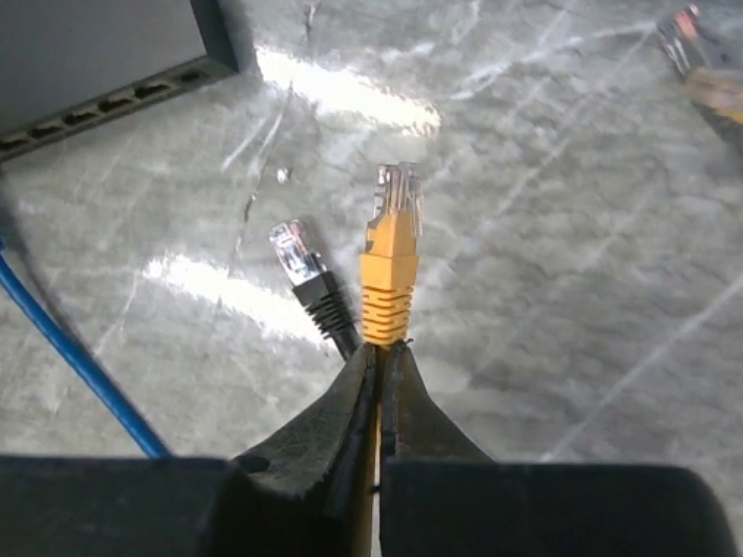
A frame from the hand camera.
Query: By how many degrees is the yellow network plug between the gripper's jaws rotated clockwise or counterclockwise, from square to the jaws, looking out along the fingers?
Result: CW by 9°
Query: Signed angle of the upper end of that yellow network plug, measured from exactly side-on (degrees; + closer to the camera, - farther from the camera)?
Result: 7
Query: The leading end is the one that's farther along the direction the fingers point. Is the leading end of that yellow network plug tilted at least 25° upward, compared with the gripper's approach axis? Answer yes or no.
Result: yes
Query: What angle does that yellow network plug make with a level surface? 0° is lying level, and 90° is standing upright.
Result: 1°
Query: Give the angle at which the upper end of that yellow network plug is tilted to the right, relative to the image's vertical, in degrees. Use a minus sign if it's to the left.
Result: 7
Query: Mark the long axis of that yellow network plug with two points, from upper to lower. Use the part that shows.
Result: (402,162) and (380,346)
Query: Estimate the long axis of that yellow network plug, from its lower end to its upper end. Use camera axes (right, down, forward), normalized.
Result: x=0.11, y=-0.98, z=-0.16
